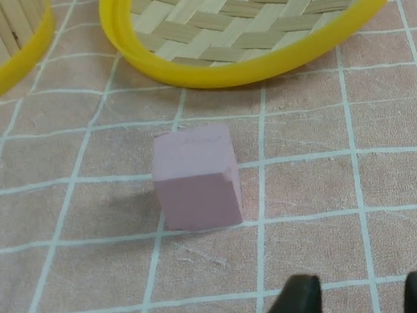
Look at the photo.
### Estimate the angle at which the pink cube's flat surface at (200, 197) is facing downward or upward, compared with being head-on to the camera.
down by 45°

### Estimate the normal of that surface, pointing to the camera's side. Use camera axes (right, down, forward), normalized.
x=-0.03, y=0.65, z=-0.76

